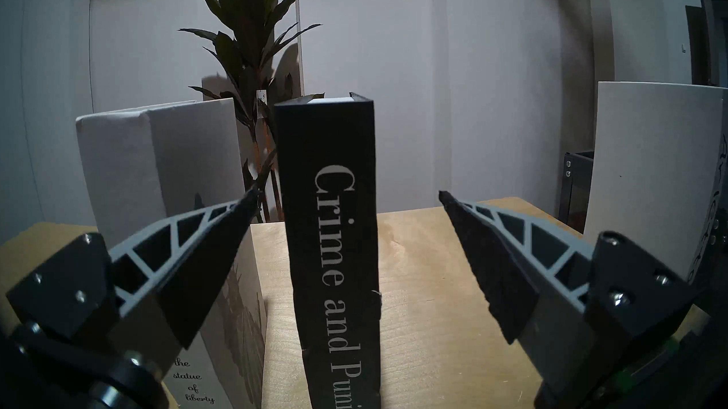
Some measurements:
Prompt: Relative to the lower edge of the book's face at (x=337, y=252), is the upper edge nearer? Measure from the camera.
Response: Yes.

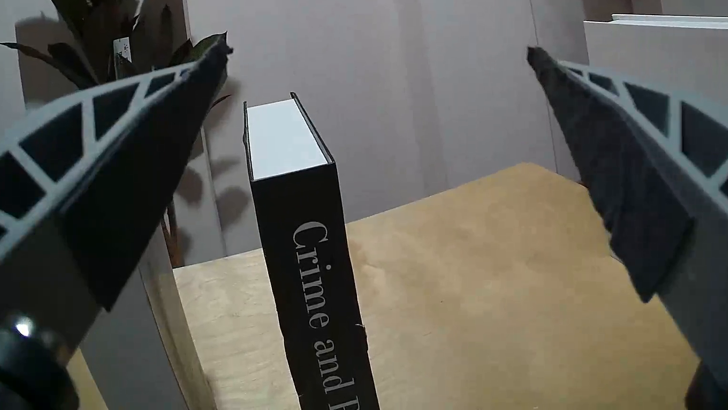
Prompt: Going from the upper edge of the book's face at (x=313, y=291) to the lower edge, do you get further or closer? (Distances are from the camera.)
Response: Further.

